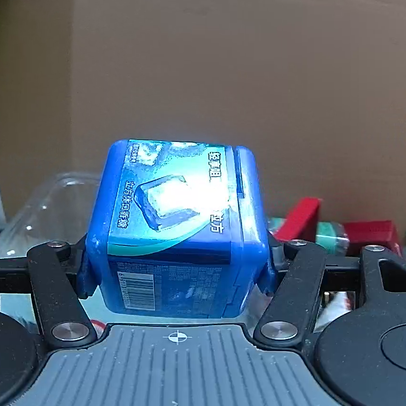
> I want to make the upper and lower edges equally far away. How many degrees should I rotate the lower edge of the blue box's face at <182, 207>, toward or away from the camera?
turn it 40 degrees away from the camera
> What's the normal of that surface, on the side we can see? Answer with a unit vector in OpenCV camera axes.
x=0.06, y=-0.65, z=-0.75
